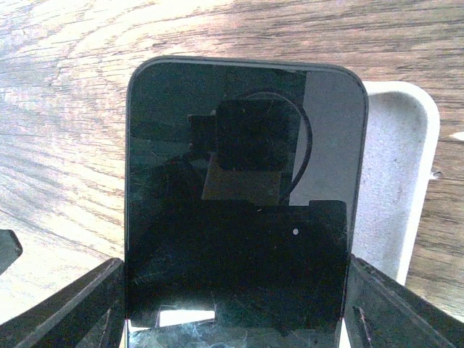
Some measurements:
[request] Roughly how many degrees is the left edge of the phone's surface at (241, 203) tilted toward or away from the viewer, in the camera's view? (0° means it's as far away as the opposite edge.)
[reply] toward the viewer by 3 degrees
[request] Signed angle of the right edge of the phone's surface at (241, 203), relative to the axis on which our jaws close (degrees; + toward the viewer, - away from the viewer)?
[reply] -1
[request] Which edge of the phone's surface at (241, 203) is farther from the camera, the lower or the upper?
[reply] the lower edge
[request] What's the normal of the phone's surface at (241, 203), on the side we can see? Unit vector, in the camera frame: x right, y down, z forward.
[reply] (0.01, 0.10, -0.99)
